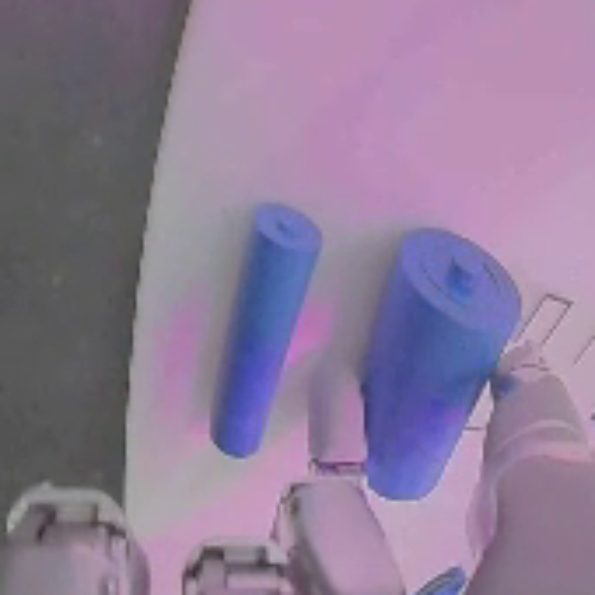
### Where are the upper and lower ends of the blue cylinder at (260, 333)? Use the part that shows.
(291, 209) and (234, 457)

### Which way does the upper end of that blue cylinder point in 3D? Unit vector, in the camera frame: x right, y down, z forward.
[0.28, -0.82, -0.50]

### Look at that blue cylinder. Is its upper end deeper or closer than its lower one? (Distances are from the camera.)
Closer

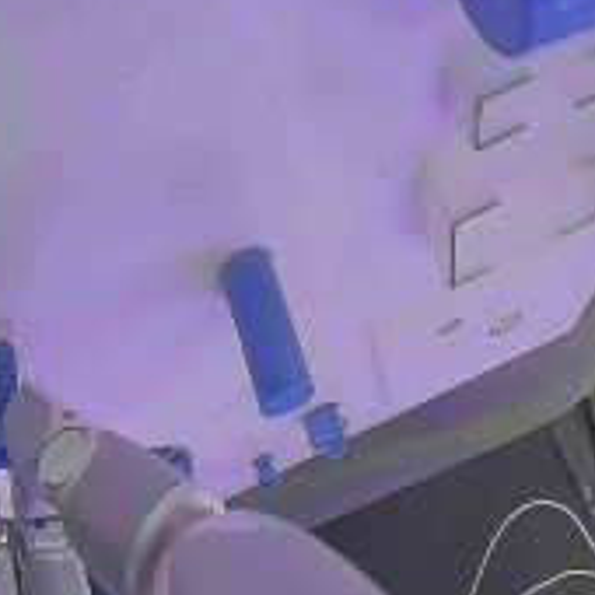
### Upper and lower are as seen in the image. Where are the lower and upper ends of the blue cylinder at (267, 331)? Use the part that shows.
(294, 410) and (239, 252)

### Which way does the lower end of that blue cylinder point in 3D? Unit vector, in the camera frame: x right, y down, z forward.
[0.36, 0.76, -0.55]

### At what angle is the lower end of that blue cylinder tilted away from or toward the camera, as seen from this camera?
32 degrees toward the camera

